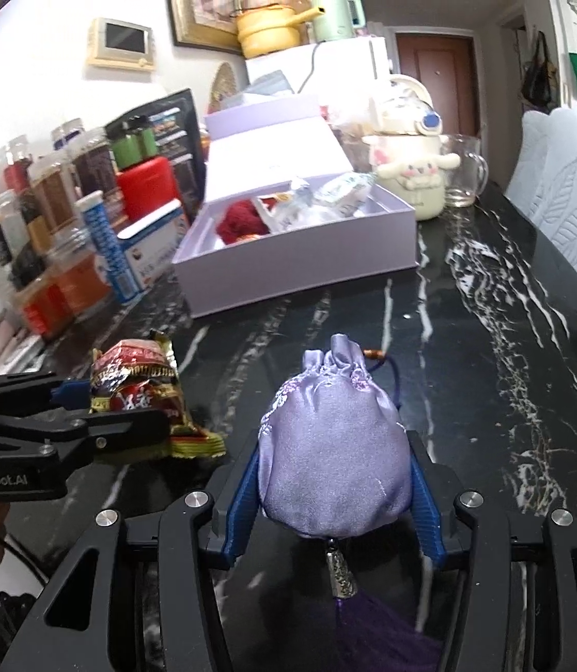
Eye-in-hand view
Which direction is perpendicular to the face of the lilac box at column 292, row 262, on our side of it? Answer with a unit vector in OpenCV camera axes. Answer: (0.09, 0.58, -0.81)
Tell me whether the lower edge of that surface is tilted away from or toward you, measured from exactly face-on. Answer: away
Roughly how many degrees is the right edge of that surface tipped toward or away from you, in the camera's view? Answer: 6 degrees away
